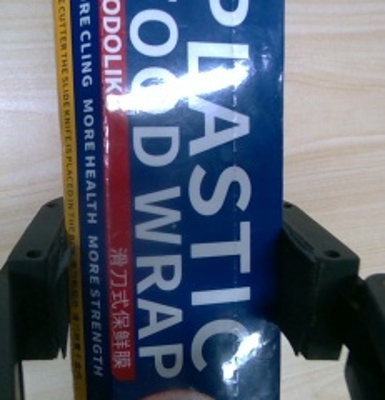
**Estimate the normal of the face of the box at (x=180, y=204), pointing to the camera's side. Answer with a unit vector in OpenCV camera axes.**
[0.28, 0.05, -0.96]

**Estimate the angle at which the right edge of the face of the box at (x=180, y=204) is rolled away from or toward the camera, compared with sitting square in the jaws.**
7 deg away

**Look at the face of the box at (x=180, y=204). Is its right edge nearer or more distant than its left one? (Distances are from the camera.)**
More distant

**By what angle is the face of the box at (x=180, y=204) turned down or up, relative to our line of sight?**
4 deg down

